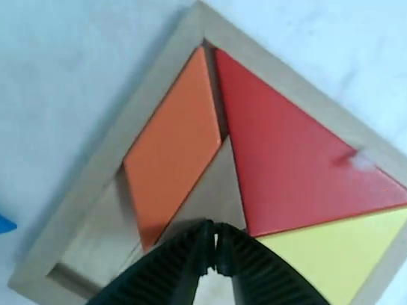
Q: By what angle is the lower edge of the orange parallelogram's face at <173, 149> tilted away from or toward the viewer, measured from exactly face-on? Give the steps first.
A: Normal (right, down, forward): x=0.04, y=0.08, z=-1.00
Result: 4 degrees away
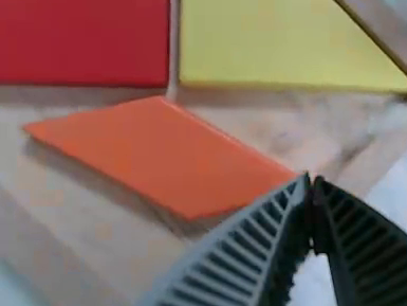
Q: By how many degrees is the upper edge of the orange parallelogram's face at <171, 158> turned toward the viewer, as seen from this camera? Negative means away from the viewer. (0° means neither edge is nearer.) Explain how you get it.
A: Normal (right, down, forward): x=-0.08, y=0.01, z=-1.00
Result: 1
